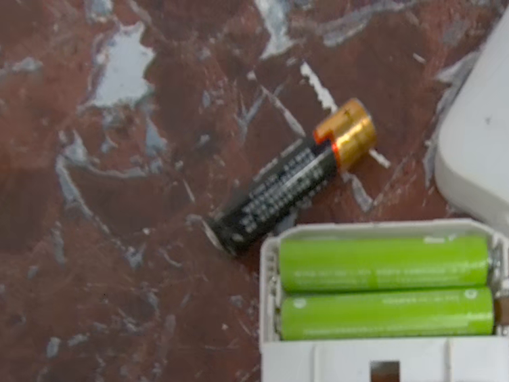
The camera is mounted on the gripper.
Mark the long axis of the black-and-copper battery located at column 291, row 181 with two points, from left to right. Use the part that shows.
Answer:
column 216, row 247 and column 368, row 112
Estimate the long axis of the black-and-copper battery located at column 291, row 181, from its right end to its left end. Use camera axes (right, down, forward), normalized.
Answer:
(-0.77, 0.63, -0.04)
